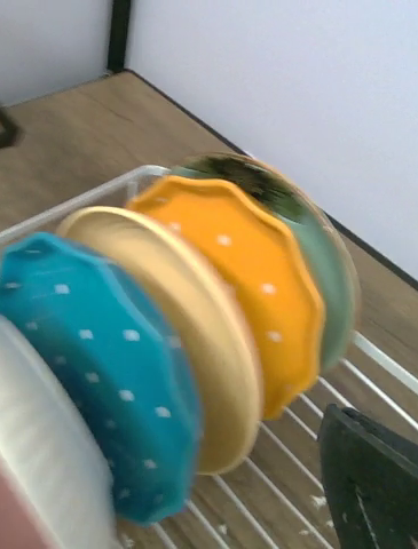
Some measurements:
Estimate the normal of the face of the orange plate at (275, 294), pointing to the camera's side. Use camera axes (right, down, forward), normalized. [-0.62, 0.14, -0.78]
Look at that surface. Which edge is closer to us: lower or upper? Upper
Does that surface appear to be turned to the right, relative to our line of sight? Nope
